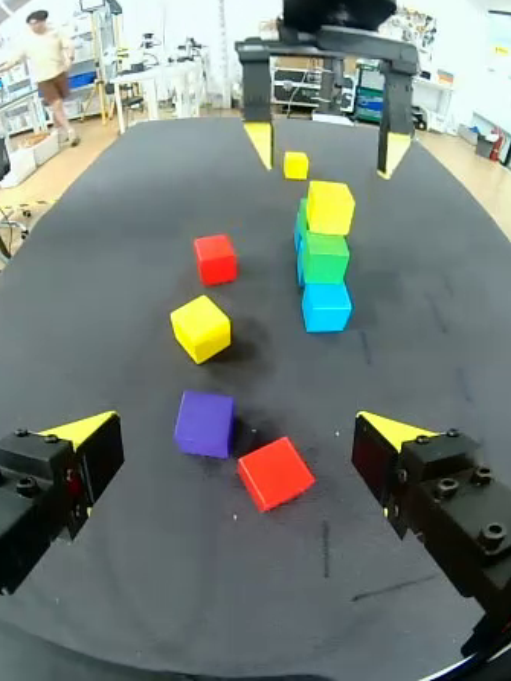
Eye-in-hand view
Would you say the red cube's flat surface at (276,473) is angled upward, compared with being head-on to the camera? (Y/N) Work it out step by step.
Normal (right, down, forward): x=0.05, y=-0.58, z=-0.82
Result: Y
